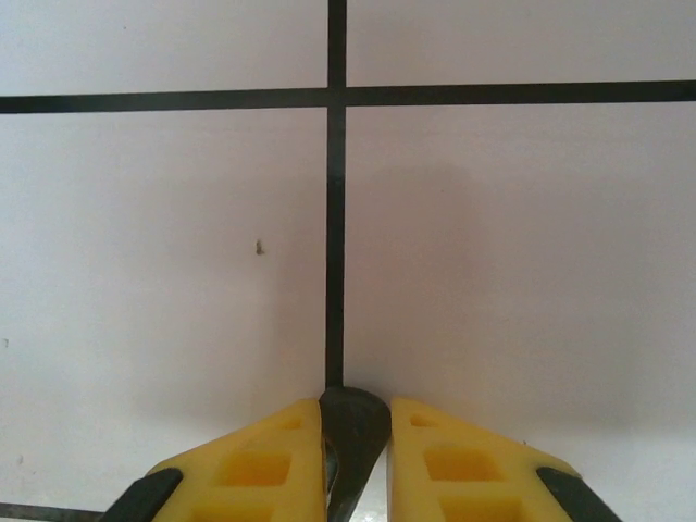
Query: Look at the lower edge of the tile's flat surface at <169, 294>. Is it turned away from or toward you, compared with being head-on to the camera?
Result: Away from me.
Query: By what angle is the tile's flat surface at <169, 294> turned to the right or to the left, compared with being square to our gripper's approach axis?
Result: To the left by 6°.
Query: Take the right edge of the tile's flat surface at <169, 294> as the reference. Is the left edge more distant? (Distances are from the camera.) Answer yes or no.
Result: Yes.
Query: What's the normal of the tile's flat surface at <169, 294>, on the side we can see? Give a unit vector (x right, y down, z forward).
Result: (-0.11, 0.09, -0.99)
